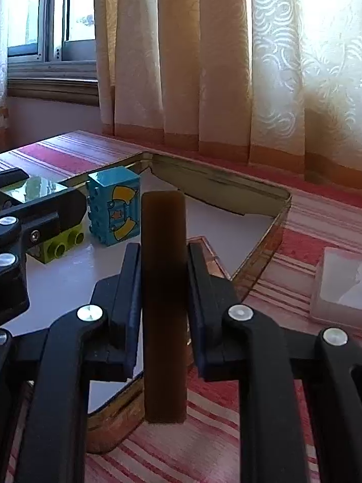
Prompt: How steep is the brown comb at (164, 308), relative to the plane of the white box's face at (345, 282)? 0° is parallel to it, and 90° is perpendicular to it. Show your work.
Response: Ends: upper (160, 191); lower (169, 423)
Axis, lower to upper (right, down, forward): x=-0.05, y=-1.00, z=0.05
Other normal: x=0.04, y=-0.80, z=-0.59
Result: 51°.

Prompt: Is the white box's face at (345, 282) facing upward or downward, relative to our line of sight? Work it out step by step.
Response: Normal (right, down, forward): x=0.04, y=-0.80, z=-0.59
Result: Up.

